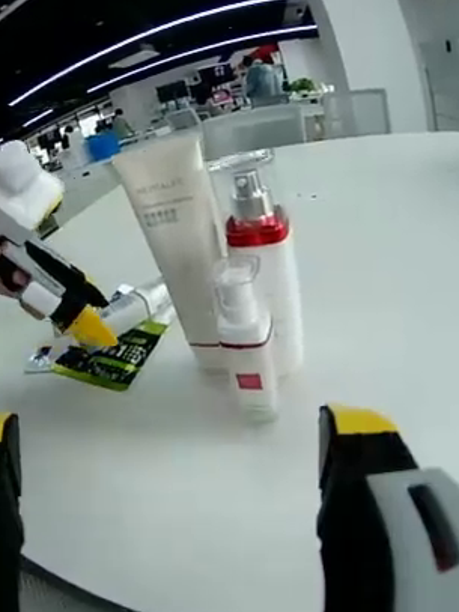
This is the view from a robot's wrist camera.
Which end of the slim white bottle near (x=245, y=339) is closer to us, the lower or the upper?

the upper end

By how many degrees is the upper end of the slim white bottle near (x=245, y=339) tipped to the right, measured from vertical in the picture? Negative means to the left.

-11

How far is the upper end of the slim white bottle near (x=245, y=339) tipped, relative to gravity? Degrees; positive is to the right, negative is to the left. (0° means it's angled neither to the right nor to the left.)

1

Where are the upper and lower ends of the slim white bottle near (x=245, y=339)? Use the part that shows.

(x=228, y=257) and (x=260, y=422)

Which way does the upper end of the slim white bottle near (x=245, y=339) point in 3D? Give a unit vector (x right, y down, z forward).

(-0.20, -0.86, -0.47)

